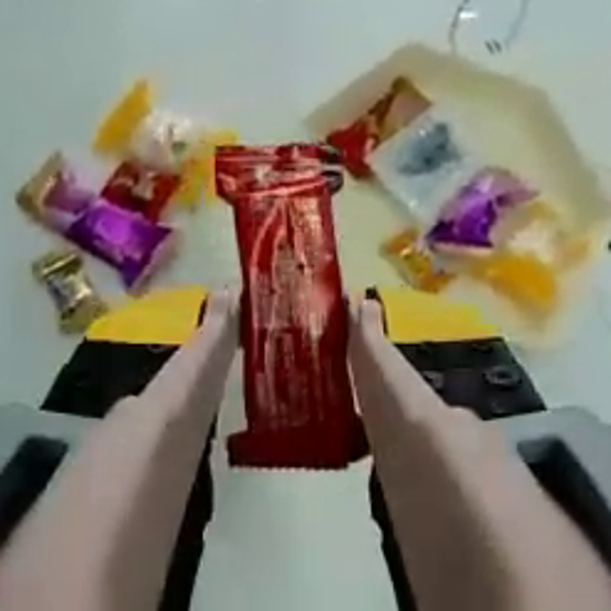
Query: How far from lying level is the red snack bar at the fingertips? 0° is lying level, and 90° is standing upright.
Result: 2 degrees
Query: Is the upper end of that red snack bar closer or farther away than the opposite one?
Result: Farther away
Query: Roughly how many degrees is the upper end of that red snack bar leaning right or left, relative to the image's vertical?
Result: Left by 6 degrees
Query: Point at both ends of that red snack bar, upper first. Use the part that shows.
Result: (276, 146) and (308, 471)
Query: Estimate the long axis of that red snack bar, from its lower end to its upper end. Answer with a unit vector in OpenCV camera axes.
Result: x=-0.10, y=-0.96, z=0.27
